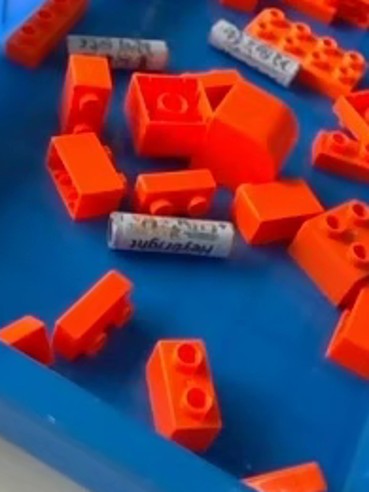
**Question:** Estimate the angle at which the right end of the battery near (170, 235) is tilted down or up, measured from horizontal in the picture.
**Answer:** Down by 5°.

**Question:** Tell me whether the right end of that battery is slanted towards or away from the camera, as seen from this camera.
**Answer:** Away.

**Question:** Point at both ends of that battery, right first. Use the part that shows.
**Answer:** (232, 240) and (108, 230)

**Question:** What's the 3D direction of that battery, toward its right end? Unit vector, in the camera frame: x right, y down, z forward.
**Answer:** x=0.95, y=0.08, z=0.32

